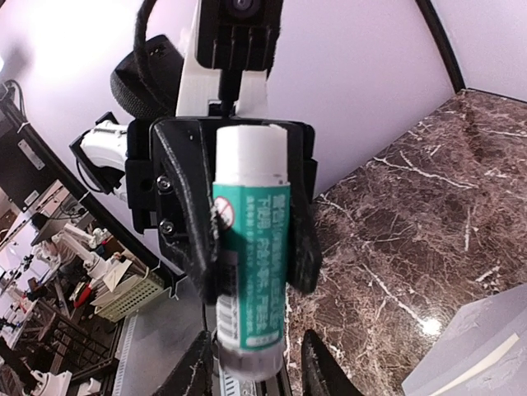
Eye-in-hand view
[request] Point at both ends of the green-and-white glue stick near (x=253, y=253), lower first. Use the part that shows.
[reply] (x=253, y=380) and (x=254, y=125)
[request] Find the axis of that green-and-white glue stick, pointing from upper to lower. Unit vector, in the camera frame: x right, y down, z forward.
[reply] x=-0.01, y=1.00, z=0.10
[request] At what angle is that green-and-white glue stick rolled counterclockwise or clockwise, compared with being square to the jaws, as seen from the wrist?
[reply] Clockwise by 1°.
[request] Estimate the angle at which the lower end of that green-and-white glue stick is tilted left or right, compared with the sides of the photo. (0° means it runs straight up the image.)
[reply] 0°.
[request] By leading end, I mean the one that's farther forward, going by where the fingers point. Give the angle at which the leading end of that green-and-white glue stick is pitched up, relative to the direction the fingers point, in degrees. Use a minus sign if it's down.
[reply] 70
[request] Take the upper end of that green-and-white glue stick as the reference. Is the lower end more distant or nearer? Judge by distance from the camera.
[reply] More distant.
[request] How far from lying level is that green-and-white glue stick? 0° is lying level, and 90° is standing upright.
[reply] 47°.
